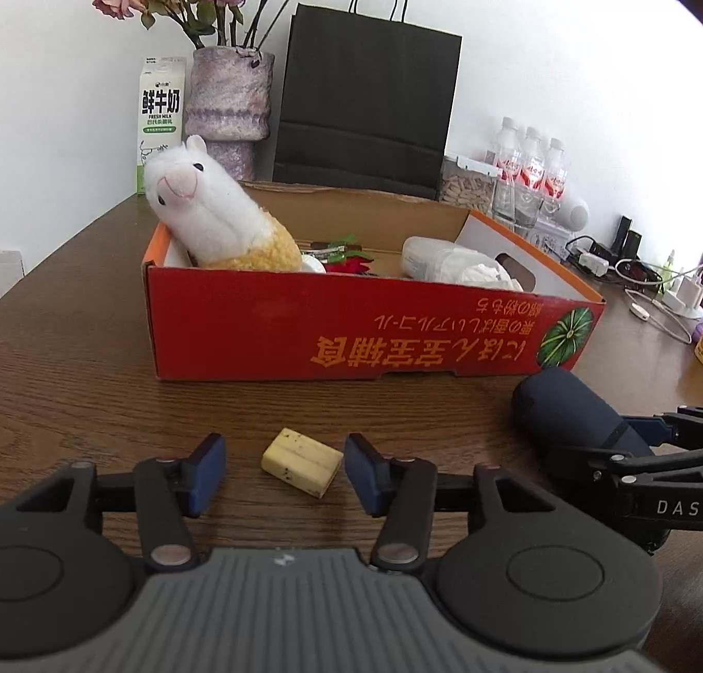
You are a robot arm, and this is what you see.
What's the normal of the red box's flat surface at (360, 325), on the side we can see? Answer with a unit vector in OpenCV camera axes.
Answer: (0.25, 0.61, -0.75)
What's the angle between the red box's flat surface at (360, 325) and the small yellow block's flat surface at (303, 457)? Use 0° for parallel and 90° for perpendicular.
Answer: 88°
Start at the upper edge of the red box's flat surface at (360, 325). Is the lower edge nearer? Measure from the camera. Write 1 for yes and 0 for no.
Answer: 0
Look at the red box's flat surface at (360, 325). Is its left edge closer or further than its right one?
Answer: closer
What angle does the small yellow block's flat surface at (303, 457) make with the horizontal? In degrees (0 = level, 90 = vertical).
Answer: 7°
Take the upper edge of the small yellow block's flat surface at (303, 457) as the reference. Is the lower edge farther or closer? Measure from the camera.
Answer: closer
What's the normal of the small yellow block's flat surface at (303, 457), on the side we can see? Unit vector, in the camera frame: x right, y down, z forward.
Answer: (0.16, -0.77, -0.62)
